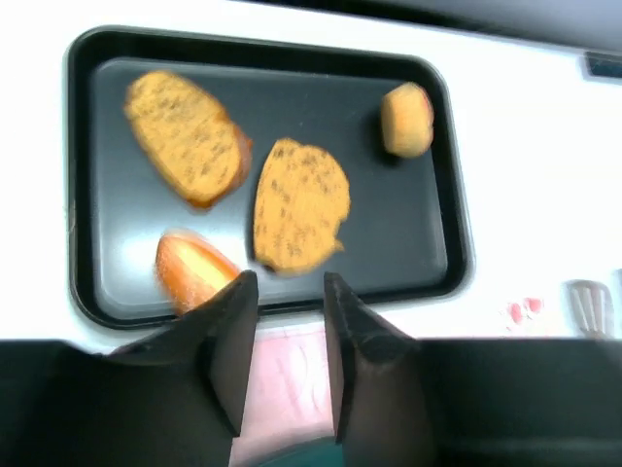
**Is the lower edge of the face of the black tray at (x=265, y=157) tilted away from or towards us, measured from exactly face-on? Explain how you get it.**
Normal (right, down, forward): [0.31, -0.16, -0.94]
Result: Towards.

